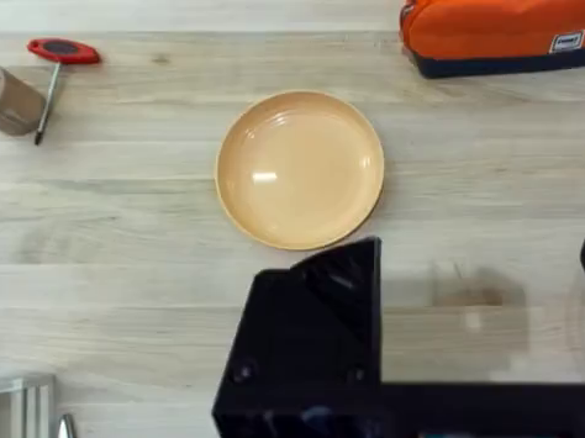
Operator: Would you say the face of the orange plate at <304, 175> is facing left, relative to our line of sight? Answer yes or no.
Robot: yes
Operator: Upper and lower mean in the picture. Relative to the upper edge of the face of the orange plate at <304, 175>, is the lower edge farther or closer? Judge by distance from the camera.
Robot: closer
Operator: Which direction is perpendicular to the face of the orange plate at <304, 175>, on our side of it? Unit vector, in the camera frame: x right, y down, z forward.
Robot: (-0.19, -0.23, -0.95)
